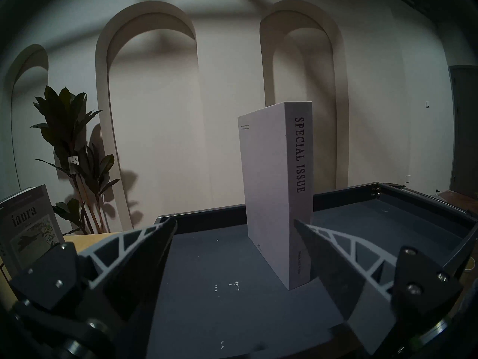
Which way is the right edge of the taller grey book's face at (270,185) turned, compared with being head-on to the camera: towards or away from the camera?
Towards the camera

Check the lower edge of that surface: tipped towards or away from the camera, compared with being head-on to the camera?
Away from the camera

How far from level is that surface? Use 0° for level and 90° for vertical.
89°

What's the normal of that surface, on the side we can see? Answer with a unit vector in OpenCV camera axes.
[-0.94, 0.18, -0.29]

